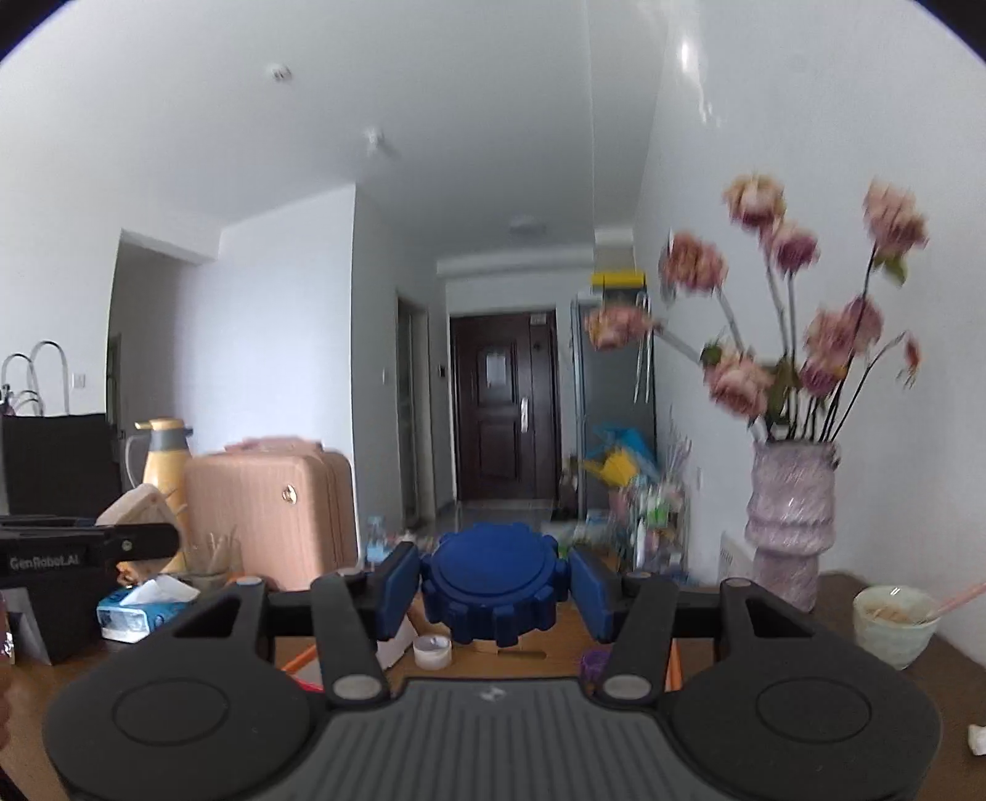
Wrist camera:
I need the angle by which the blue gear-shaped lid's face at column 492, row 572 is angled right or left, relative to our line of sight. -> Left by 6 degrees.
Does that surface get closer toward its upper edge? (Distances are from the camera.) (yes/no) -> No.
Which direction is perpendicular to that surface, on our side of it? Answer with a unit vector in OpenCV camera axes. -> [-0.07, -0.89, -0.45]
